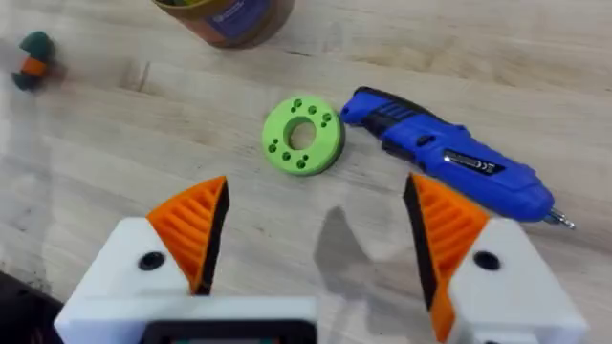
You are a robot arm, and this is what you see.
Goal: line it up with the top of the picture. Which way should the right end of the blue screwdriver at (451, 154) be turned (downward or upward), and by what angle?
turn it 32 degrees upward
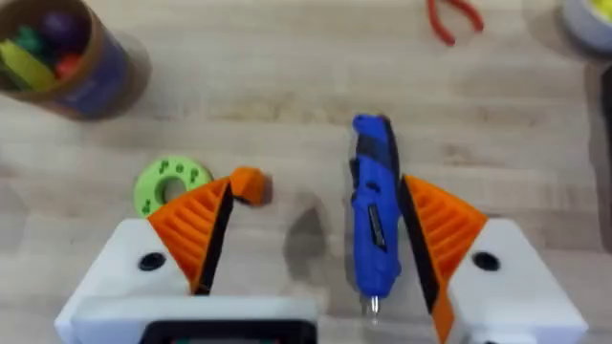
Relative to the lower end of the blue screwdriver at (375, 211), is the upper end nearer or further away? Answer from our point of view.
further away
